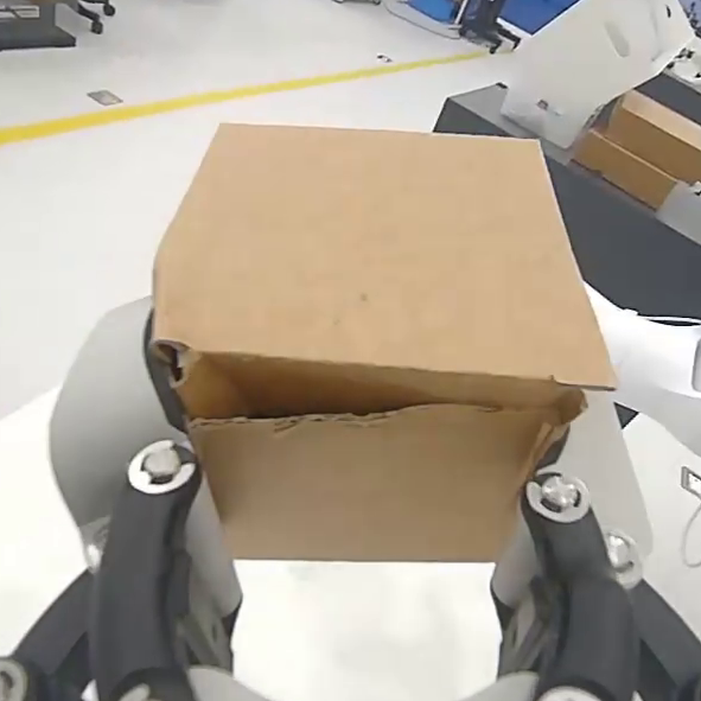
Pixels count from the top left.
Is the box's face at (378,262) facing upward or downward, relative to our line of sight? Up.
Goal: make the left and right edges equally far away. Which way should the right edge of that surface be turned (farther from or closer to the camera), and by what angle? Turn it 4 deg closer to the camera.
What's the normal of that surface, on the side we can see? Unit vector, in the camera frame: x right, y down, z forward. x=0.01, y=-0.66, z=-0.75
